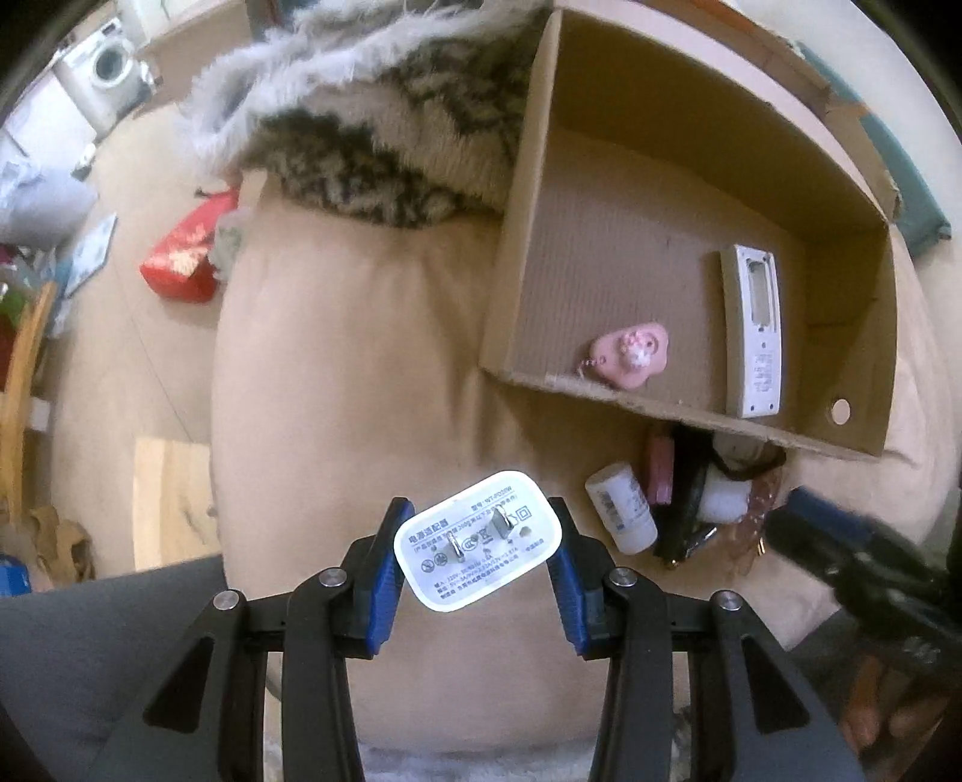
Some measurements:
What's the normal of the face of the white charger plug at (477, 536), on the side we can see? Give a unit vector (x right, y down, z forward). x=0.05, y=-0.49, z=-0.87
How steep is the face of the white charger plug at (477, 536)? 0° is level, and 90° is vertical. 15°
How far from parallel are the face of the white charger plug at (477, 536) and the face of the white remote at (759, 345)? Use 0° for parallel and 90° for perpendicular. 33°
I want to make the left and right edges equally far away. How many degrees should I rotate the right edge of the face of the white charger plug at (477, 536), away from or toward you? turn it 3° toward me
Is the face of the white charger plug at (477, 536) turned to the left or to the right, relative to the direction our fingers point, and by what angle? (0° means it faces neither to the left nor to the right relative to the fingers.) 2° right
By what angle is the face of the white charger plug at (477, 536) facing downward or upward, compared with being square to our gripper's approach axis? 42° up
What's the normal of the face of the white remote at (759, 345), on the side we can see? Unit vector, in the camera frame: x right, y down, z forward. x=0.07, y=0.07, z=-1.00
